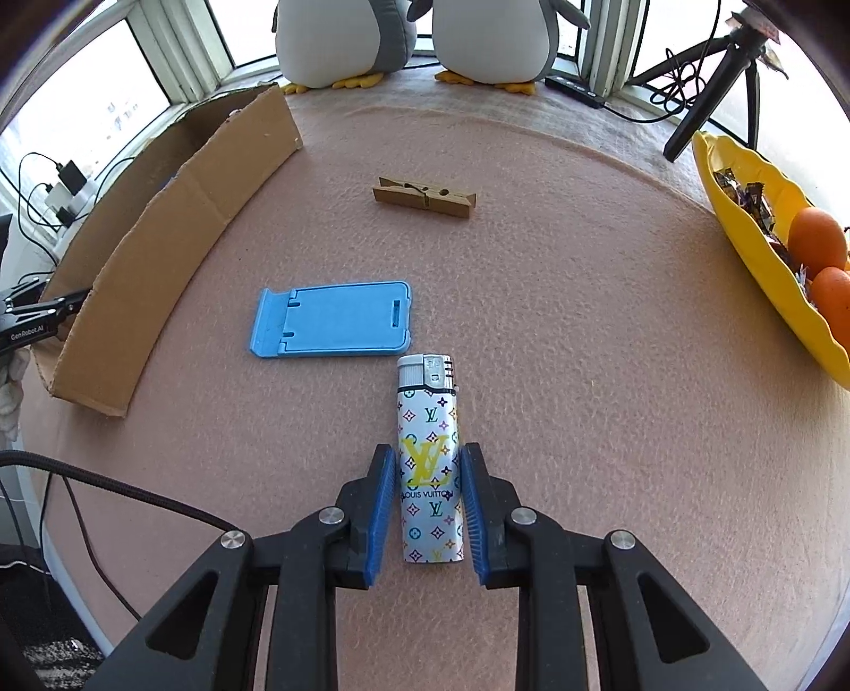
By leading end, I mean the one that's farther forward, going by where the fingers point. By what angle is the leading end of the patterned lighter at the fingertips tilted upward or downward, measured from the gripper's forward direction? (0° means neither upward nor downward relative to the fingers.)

60 deg upward

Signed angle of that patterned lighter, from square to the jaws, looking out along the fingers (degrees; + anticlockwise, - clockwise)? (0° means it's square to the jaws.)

3

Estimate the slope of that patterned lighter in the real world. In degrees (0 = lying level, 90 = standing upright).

4 deg

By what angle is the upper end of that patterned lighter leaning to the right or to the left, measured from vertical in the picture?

2 deg to the left

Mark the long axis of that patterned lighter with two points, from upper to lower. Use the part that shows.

[424, 353] and [433, 563]

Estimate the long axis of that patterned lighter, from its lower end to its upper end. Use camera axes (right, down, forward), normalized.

x=-0.04, y=-0.94, z=0.33

